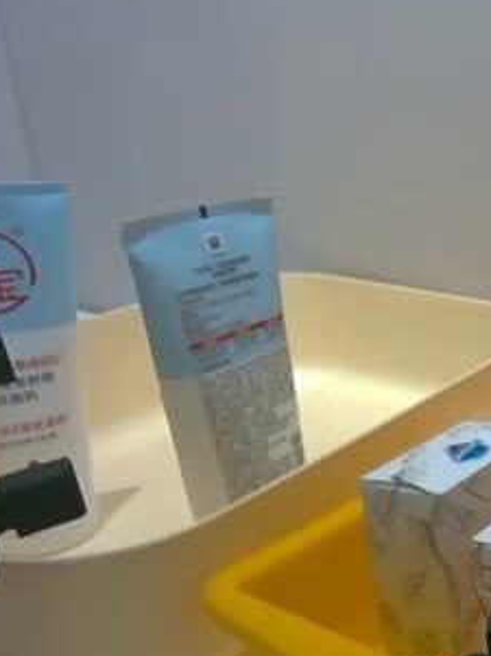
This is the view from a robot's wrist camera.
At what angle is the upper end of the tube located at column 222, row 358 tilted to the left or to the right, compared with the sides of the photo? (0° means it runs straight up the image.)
12 degrees left
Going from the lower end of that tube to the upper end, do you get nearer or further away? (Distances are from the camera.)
nearer
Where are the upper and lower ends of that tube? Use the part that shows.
column 191, row 201 and column 254, row 507
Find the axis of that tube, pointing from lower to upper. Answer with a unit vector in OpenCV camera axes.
[-0.15, -0.98, -0.14]
